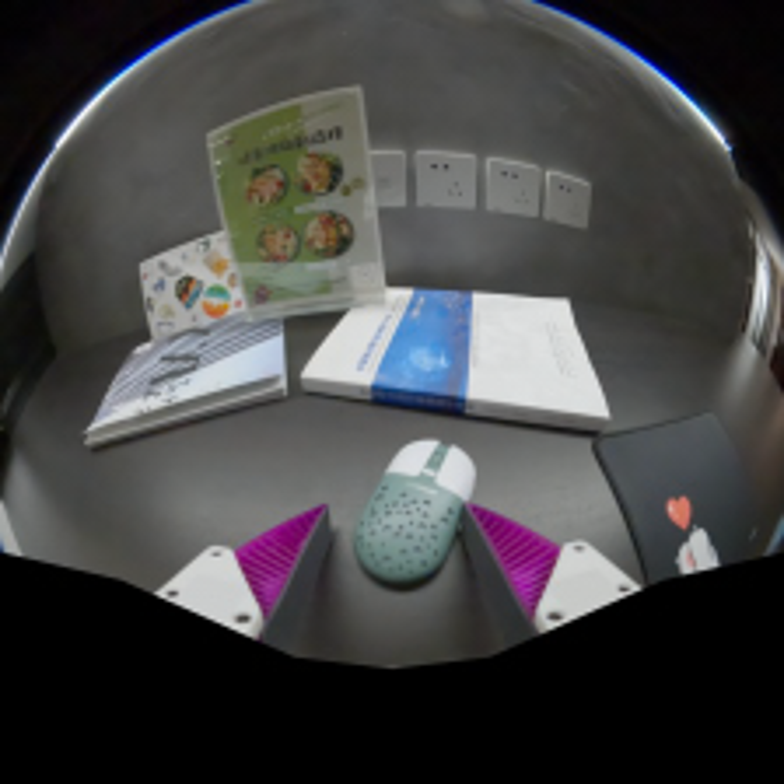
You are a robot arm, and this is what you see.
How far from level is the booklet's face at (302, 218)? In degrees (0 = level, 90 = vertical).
89 degrees
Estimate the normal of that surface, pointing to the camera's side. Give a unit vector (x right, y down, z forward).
[-0.02, 0.65, -0.76]
